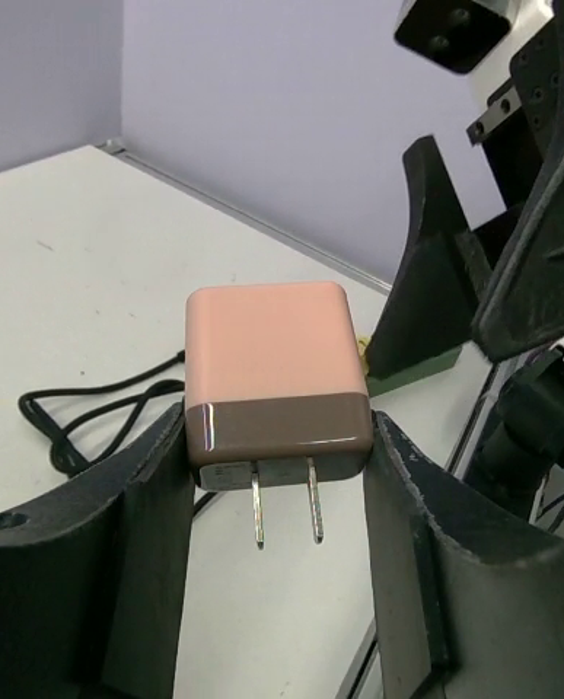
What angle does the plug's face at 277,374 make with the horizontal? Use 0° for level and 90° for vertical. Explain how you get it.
Normal (right, down, forward): (0.01, -0.46, -0.89)
Up: (0.20, -0.73, -0.66)
Result: 23°.
